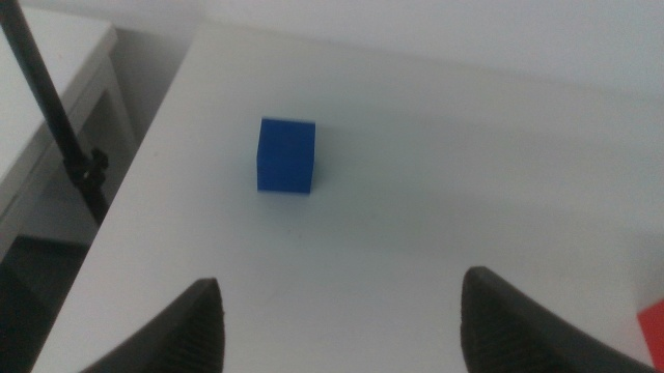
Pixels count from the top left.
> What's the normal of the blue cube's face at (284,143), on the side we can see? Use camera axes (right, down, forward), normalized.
[0.12, -0.61, -0.78]
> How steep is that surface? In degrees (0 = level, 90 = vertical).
1 deg.
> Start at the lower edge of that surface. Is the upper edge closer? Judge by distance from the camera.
No.
